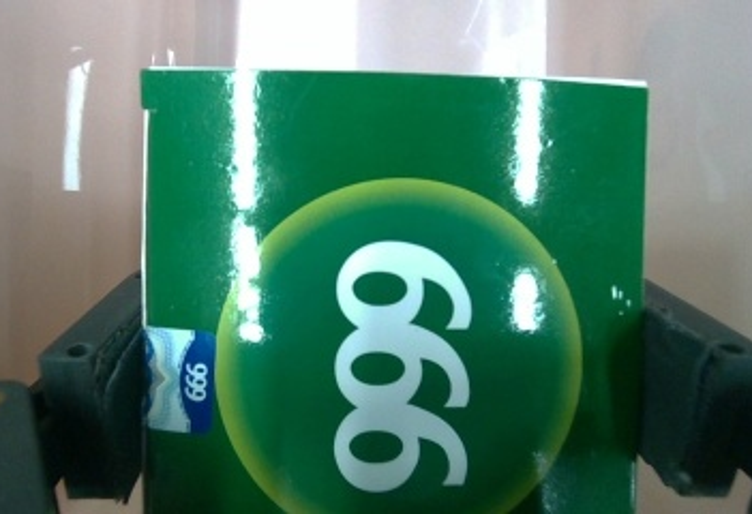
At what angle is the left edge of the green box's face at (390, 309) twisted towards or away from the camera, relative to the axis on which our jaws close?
Away from the camera by 1°.
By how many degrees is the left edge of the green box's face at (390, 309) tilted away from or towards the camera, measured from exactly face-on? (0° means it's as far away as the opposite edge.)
Towards the camera by 7°.
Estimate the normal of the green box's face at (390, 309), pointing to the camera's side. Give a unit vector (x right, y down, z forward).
x=0.09, y=0.03, z=-1.00
